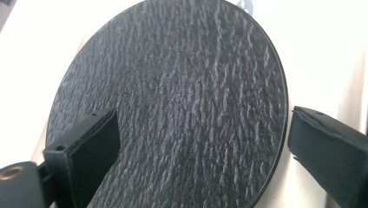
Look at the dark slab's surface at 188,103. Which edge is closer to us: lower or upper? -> Lower
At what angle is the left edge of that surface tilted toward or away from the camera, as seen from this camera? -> 22° away
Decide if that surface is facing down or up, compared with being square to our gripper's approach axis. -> Up
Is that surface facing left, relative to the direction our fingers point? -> Yep
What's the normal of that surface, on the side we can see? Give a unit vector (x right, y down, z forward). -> (-0.37, -0.28, -0.88)
